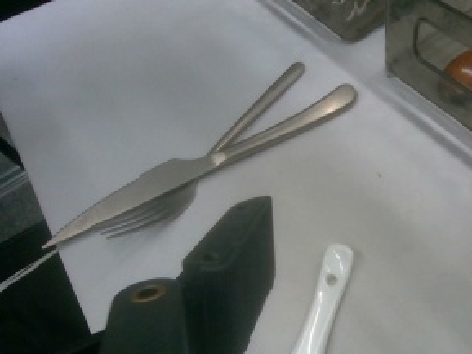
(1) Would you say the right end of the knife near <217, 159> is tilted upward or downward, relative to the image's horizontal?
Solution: Up
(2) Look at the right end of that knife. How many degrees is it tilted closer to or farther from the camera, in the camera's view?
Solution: Closer by 7°
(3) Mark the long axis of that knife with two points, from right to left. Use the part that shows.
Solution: <358, 98> and <37, 237>
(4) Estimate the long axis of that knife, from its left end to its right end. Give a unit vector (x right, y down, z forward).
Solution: x=0.90, y=-0.43, z=-0.08
